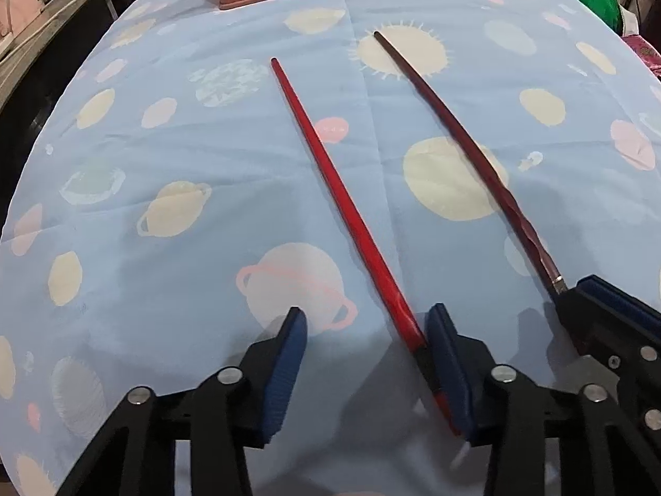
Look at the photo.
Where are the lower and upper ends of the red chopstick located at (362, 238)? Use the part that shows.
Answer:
(453, 417) and (272, 58)
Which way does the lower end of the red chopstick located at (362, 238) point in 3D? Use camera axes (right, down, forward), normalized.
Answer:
[0.38, 0.84, -0.38]
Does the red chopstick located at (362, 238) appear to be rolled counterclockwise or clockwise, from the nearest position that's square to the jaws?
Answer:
Counterclockwise.
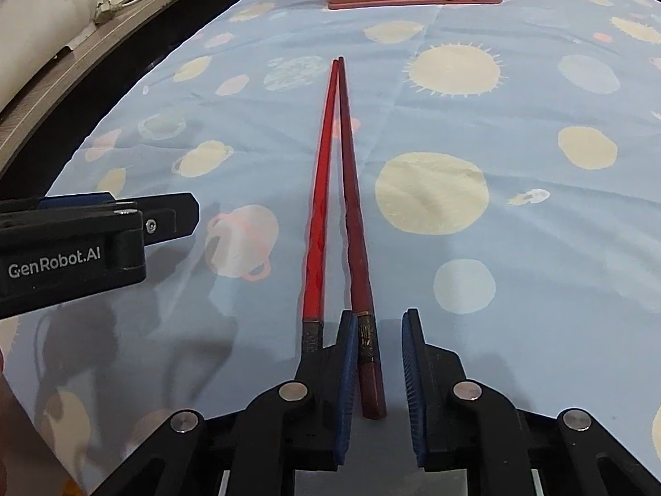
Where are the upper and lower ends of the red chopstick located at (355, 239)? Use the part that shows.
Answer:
(340, 57) and (376, 419)
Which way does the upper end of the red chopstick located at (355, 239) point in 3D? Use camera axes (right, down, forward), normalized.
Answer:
[-0.04, -0.83, 0.55]
